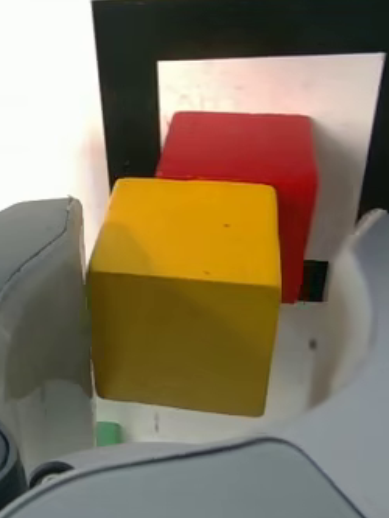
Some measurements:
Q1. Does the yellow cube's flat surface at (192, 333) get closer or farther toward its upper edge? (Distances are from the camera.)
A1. Closer.

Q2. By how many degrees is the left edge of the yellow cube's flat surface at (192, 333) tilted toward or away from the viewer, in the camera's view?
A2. Away from the viewer by 5 deg.

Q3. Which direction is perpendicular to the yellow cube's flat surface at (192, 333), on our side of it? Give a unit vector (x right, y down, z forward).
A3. x=-0.07, y=0.39, z=-0.92

